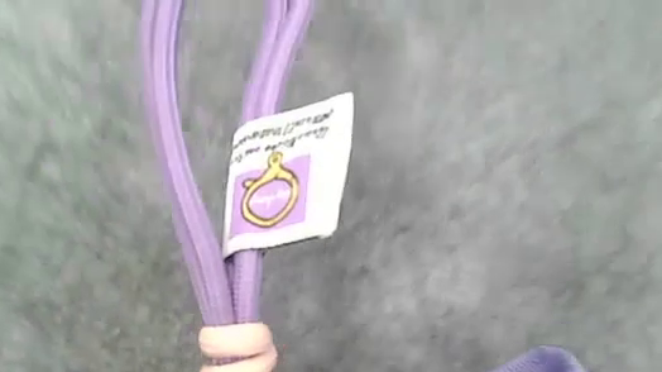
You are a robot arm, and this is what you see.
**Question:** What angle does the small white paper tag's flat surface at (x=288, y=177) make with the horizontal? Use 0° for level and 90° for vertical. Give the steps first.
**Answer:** Normal (right, down, forward): (-0.37, -0.29, -0.88)
Up: (0.18, -0.20, -0.96)
Result: 33 deg

